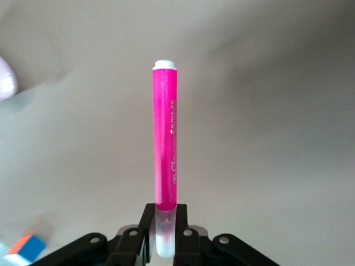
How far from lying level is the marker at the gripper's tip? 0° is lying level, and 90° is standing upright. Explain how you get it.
Ends: upper (165,60); lower (166,257)
Axis, lower to upper (right, down, forward): [0.01, -0.97, -0.22]
Up: [-0.22, 0.56, -0.80]
Result: 22°
